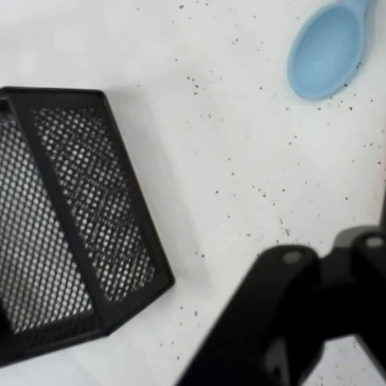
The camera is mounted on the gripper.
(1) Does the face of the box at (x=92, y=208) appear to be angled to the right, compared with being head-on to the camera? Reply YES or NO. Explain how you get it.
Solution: Normal (right, down, forward): x=0.83, y=-0.25, z=-0.50
Result: YES
